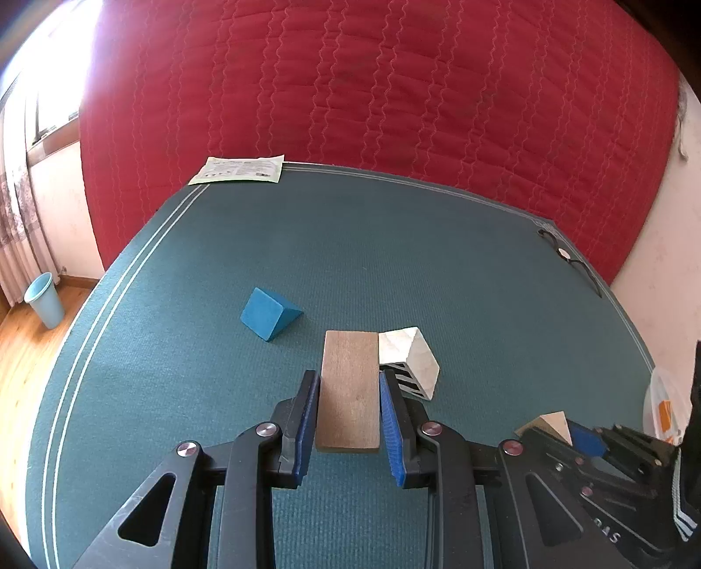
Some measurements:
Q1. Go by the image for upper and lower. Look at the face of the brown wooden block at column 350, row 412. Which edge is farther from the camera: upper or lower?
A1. upper

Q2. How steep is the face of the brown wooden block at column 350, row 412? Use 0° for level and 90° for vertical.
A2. 15°

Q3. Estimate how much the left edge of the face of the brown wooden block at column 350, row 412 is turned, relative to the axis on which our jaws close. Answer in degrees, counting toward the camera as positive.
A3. -1

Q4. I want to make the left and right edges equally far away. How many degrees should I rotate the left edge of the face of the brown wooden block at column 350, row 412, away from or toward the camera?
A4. turn it toward the camera by 1°

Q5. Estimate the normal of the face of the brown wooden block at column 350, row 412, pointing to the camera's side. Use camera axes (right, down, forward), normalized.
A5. x=-0.01, y=-0.59, z=-0.80

